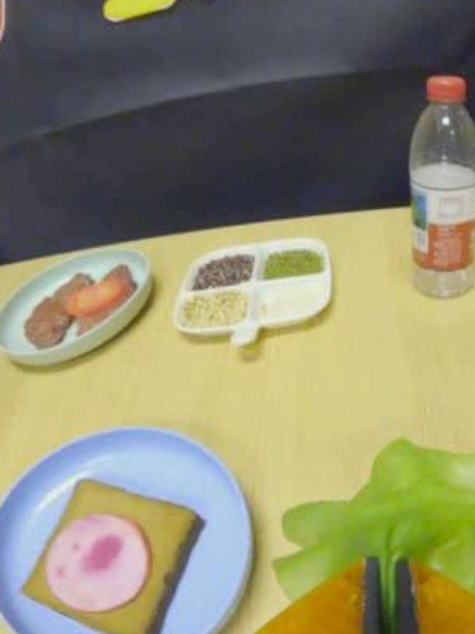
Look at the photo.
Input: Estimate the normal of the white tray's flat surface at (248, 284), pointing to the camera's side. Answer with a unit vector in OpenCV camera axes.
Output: [-0.22, -0.77, -0.60]
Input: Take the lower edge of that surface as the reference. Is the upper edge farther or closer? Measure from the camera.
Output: farther
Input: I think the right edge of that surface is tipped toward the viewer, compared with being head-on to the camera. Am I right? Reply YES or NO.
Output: YES
